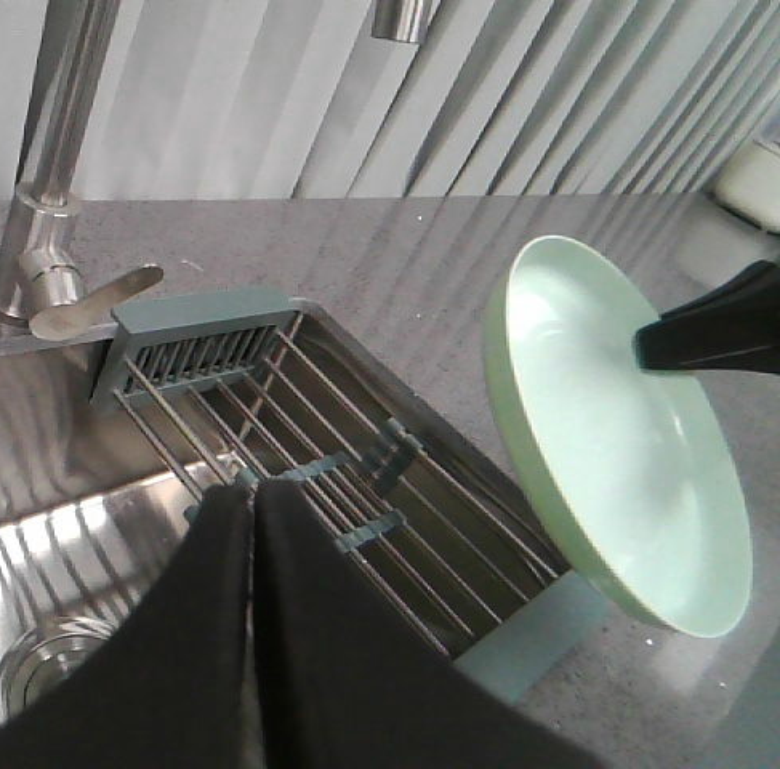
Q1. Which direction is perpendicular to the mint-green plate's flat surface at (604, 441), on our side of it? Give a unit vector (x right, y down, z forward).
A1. [0.65, -0.39, -0.65]

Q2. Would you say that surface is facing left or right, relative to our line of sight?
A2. Right.

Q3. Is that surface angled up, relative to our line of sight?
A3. Yep.

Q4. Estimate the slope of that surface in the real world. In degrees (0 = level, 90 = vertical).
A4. 24 degrees.

